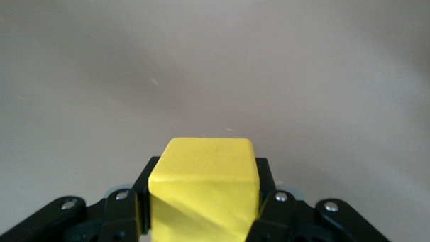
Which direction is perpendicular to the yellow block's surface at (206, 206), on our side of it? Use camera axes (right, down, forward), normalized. [-0.07, 0.39, -0.92]
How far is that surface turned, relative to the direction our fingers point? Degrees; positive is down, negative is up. 6
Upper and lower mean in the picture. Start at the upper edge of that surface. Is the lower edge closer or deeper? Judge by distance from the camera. Deeper.
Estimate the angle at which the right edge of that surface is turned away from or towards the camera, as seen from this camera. Towards by 7°.
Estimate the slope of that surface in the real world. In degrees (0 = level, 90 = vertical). 8°.
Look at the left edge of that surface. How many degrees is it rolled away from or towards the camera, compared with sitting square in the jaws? Away by 2°.
